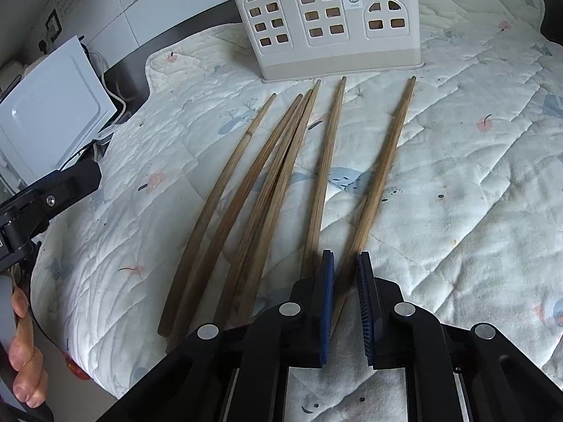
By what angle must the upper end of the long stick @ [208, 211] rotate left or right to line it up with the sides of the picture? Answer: turn it left by 25°
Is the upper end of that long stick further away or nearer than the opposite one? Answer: further away
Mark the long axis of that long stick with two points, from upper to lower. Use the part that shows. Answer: [274, 93] and [161, 336]
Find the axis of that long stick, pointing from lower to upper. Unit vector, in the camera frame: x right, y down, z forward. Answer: (0.27, -0.82, 0.50)
